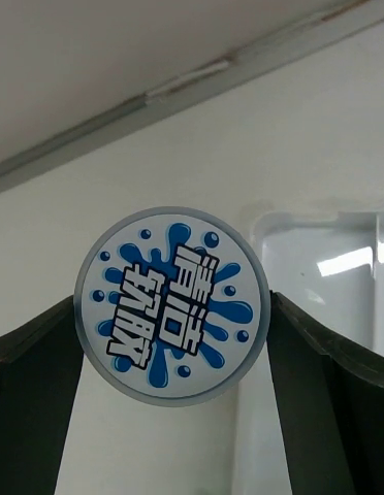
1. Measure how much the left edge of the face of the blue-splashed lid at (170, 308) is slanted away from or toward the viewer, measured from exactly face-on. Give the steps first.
Normal (right, down, forward): (-0.09, -0.03, -1.00)
Result: Away from the viewer by 8 degrees.
